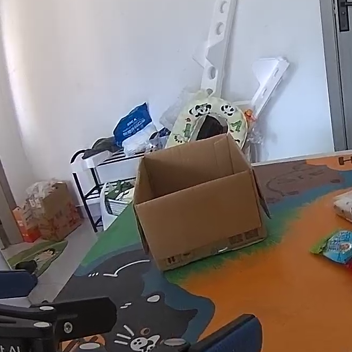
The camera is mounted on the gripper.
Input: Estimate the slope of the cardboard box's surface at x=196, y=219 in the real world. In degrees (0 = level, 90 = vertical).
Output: 89 degrees
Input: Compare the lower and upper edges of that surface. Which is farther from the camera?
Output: the lower edge
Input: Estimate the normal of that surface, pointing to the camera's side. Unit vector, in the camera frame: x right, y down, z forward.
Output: (0.03, 0.32, -0.95)
